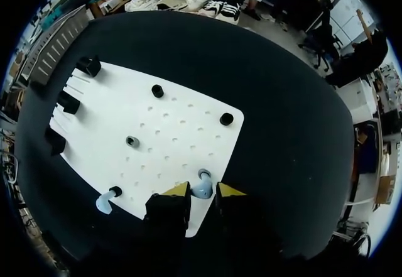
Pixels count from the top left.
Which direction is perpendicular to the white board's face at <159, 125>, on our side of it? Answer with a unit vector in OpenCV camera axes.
(0.08, -0.12, -0.99)
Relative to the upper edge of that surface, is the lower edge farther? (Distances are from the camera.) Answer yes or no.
No
